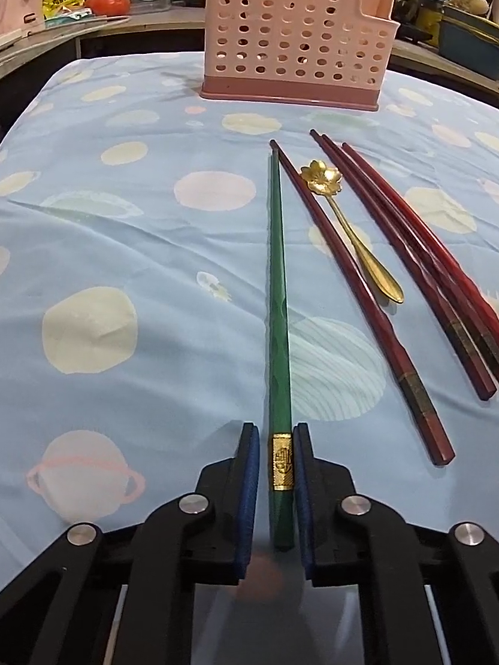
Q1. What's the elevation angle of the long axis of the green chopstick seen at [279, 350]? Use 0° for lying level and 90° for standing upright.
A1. 1 degree

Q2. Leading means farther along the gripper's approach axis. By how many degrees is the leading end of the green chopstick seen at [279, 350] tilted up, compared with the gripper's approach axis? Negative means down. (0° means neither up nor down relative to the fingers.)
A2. 40

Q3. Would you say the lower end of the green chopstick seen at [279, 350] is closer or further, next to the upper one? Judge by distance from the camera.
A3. closer

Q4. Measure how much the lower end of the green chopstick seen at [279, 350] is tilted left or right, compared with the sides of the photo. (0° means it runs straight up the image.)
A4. 1 degree right

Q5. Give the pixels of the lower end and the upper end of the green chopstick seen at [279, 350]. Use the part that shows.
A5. [283, 550] and [273, 149]

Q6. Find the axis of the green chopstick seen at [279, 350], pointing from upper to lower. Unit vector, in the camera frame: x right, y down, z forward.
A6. [-0.03, 0.81, -0.58]

